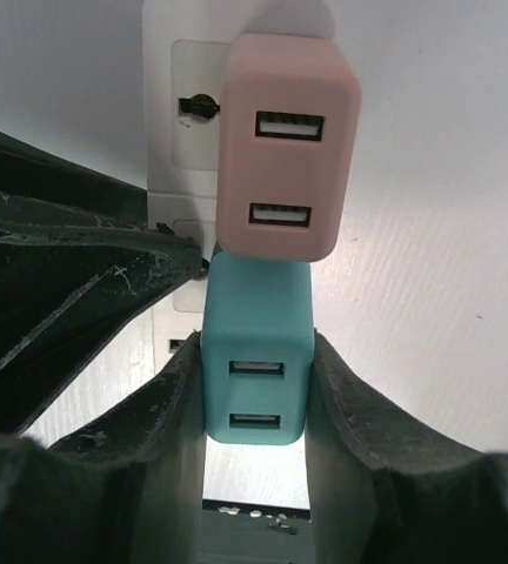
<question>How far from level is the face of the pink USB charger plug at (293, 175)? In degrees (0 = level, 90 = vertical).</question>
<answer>4°.</answer>
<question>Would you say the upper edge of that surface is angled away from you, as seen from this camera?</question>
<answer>Nope.</answer>
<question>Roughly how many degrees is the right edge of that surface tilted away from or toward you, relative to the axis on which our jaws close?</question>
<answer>2° toward.</answer>
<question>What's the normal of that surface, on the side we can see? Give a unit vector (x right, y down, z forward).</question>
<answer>x=-0.05, y=0.54, z=-0.84</answer>
